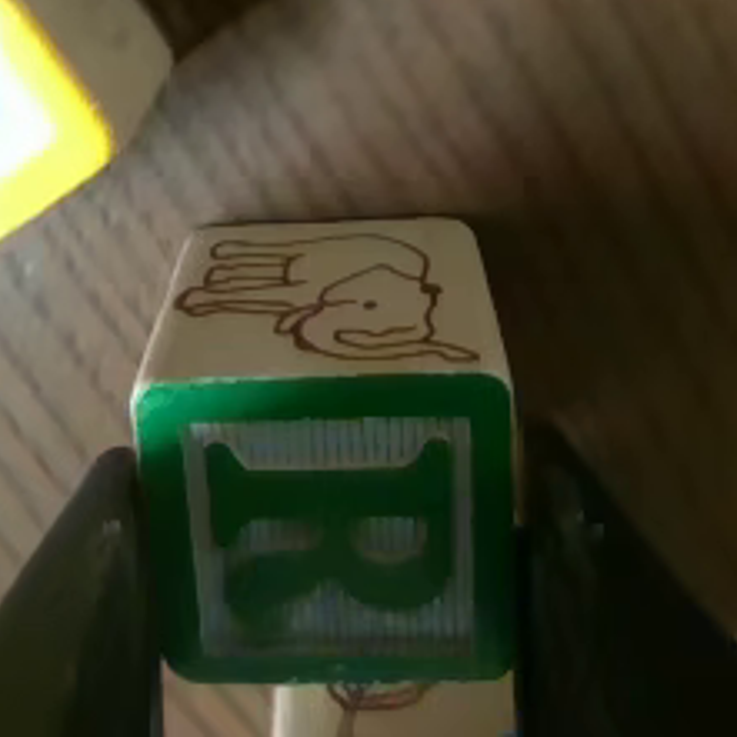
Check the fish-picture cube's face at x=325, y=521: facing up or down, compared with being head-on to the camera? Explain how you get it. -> Normal (right, down, forward): [0.03, 0.43, -0.90]
Result: down
